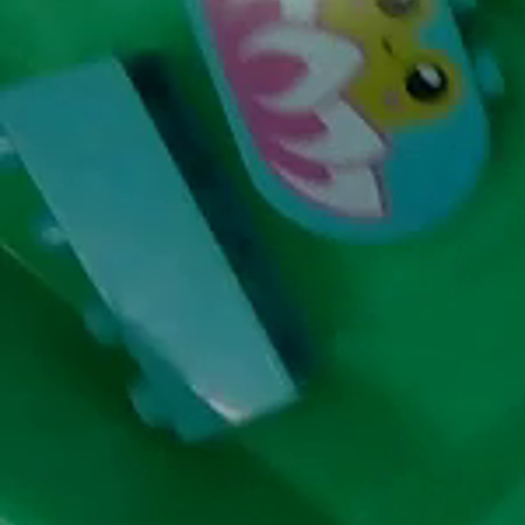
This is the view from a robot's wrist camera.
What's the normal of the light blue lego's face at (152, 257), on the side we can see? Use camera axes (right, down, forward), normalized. [-0.17, 0.19, -0.97]
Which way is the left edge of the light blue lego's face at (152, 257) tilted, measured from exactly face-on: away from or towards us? away
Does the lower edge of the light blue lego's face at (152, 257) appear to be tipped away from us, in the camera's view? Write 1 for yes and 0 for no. 1
